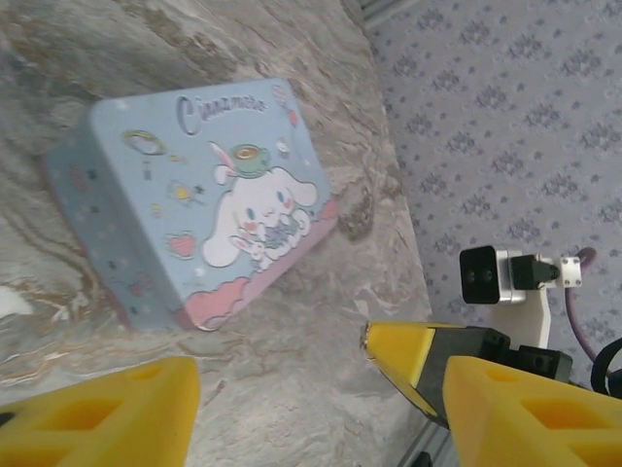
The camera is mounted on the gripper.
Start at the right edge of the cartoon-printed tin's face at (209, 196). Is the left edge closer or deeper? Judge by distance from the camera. Closer.
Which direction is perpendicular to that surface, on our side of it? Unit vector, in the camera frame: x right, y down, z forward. x=0.79, y=-0.18, z=-0.58
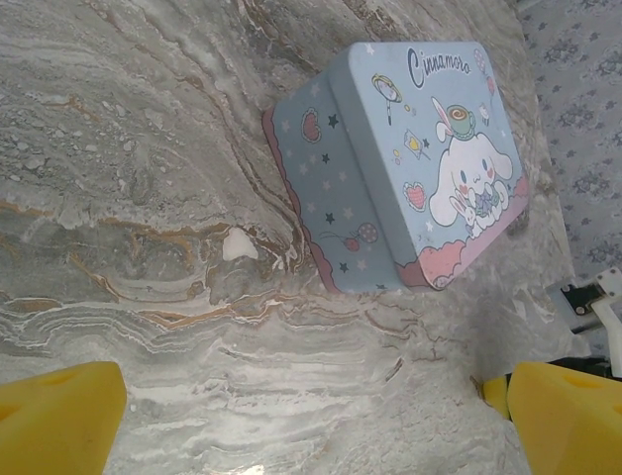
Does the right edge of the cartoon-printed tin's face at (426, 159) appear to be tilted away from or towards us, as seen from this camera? Away.
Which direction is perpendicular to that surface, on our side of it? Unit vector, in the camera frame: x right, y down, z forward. x=0.66, y=-0.16, z=-0.73
